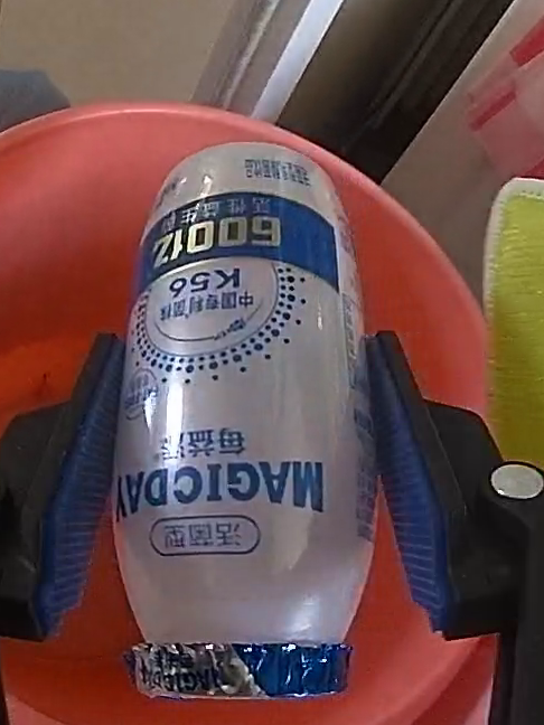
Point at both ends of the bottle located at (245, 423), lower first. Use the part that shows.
(244, 699) and (247, 143)
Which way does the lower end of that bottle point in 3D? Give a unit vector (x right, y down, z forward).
(0.01, 0.94, -0.35)
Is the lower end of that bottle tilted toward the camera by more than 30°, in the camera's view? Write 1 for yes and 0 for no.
0
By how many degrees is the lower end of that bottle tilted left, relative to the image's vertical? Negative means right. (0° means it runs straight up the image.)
0
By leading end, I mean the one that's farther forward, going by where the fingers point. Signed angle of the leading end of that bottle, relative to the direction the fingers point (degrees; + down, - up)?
-39
